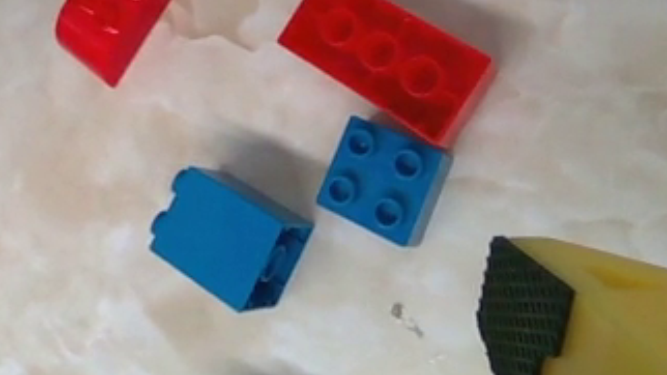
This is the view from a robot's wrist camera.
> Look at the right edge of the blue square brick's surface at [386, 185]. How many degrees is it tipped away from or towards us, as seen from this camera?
Towards us by 13°.
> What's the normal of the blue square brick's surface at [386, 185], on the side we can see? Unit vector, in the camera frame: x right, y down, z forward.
(-0.28, -0.03, -0.96)
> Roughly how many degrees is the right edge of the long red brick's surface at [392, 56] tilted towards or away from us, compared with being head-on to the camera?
Towards us by 15°.
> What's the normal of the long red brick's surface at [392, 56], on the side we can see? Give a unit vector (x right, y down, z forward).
(-0.33, 0.02, -0.94)
